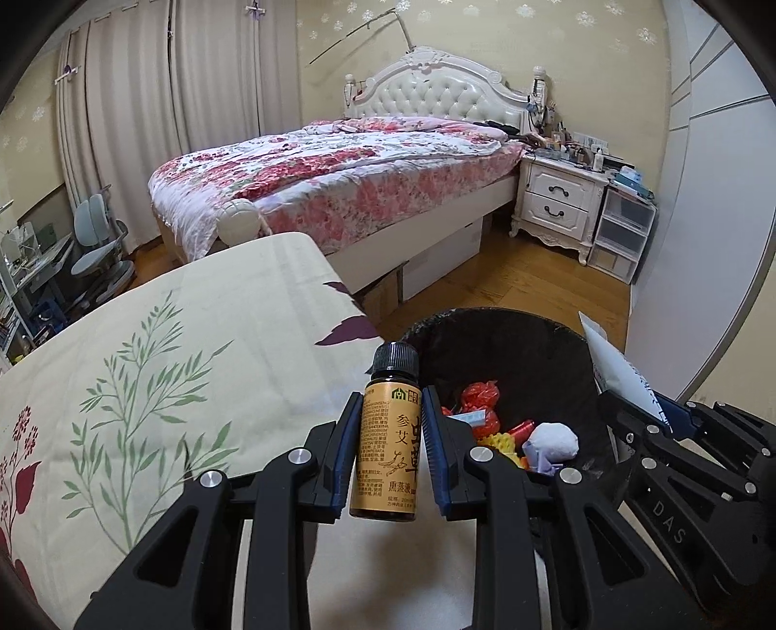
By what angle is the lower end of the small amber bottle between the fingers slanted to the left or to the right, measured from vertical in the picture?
5 degrees left.
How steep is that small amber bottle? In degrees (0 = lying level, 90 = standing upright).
13 degrees.
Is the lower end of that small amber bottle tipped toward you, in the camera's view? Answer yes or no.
Yes.
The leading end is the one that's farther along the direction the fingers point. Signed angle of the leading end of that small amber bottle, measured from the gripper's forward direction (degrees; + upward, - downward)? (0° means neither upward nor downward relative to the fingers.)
40
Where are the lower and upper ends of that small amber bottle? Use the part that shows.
(382, 520) and (397, 342)
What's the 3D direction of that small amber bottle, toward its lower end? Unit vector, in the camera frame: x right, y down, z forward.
(-0.08, 0.80, -0.60)
